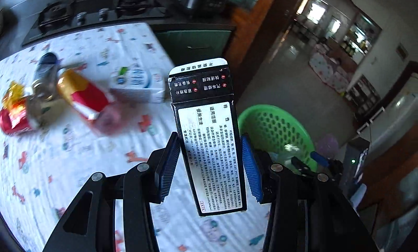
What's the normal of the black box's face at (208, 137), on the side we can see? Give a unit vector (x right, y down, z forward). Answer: [-0.01, 0.18, -0.98]
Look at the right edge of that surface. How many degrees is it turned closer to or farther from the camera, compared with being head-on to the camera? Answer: 1° closer
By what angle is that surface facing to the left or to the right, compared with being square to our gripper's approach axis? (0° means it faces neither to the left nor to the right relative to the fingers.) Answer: 1° left
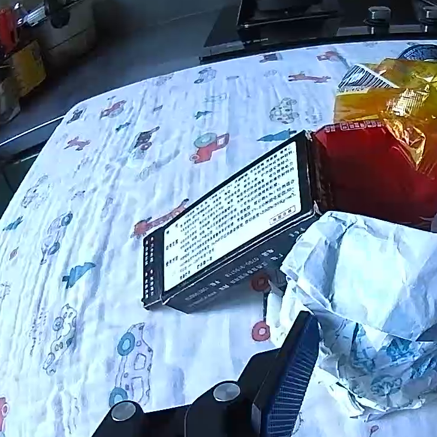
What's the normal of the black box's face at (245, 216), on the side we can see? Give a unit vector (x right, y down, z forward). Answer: [-0.79, -0.37, -0.49]
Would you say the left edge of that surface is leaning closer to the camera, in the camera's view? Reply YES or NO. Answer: NO
